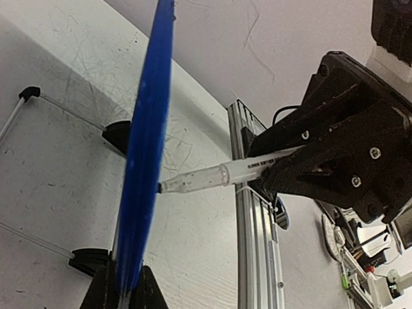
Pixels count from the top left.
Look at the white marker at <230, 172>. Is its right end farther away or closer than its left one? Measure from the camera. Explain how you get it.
Ends: right <301, 150>; left <158, 191>
Axis, left to right (right, down, forward): [0.92, -0.22, 0.32]
Result: farther away
